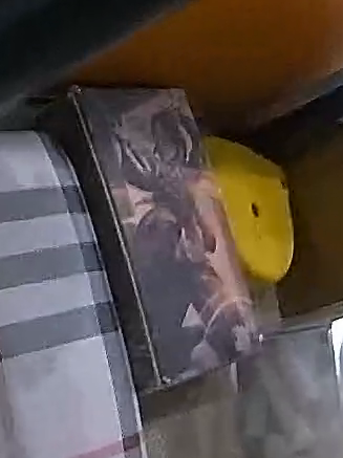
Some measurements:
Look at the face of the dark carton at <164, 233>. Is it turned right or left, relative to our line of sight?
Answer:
Right
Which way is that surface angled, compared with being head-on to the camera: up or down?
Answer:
Up
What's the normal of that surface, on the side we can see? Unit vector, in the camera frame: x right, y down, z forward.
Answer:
(0.73, -0.37, -0.57)
